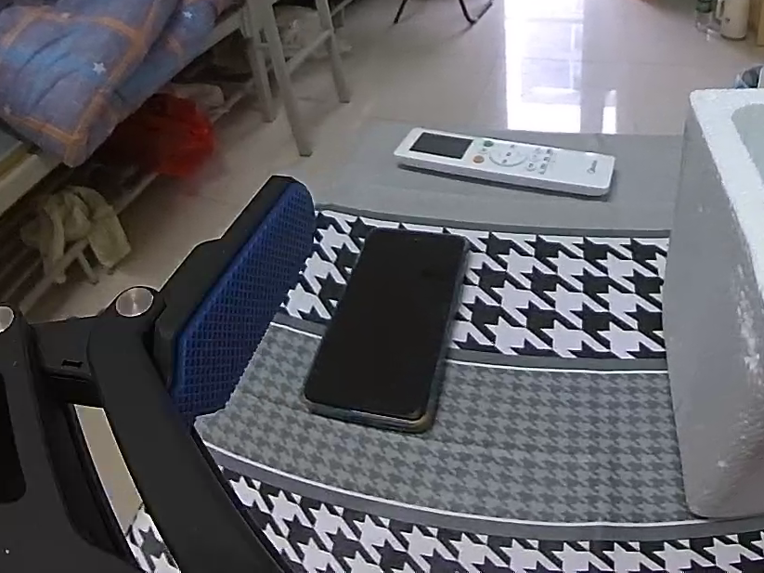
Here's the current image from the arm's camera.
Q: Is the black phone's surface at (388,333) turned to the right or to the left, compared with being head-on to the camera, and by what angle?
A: to the left by 12 degrees
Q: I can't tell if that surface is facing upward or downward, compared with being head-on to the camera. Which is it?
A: upward
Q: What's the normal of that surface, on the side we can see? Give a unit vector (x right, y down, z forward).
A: [-0.15, -0.68, -0.72]
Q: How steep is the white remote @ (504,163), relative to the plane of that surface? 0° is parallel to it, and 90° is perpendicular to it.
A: 0 degrees
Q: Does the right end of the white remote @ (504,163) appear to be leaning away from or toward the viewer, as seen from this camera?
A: toward the viewer
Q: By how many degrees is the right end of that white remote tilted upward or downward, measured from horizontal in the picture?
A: downward by 9 degrees
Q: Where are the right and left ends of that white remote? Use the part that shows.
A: (612,178) and (396,144)
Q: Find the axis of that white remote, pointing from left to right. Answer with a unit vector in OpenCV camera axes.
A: [0.88, 0.24, -0.42]
